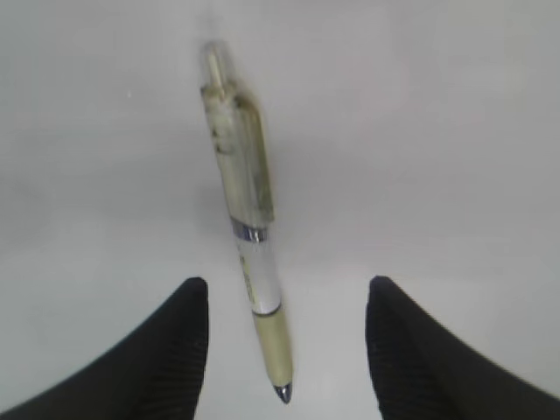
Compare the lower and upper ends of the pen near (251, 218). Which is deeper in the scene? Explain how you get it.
Ends: upper (219, 40); lower (284, 403)
Axis, lower to upper (right, down, forward): [-0.13, -0.87, -0.47]
Result: lower
